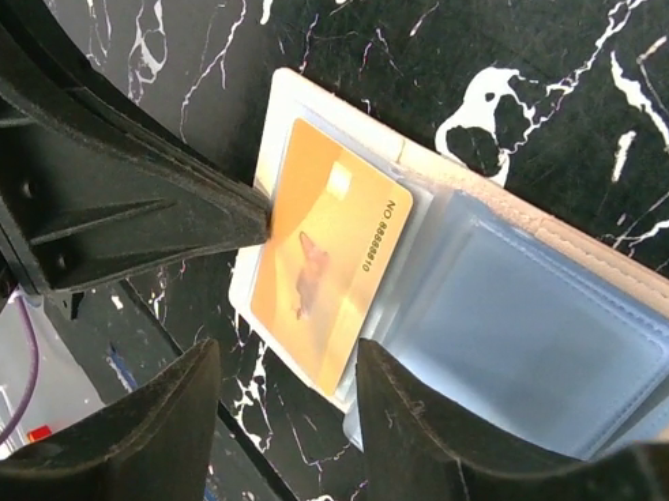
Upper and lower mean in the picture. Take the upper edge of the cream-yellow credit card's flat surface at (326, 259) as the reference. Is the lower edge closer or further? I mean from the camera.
further
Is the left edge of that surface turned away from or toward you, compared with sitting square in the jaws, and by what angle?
49° away
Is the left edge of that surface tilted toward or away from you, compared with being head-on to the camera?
away
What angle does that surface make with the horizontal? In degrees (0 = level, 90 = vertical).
4°
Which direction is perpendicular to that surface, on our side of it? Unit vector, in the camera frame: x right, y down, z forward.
[-0.70, 0.19, -0.69]
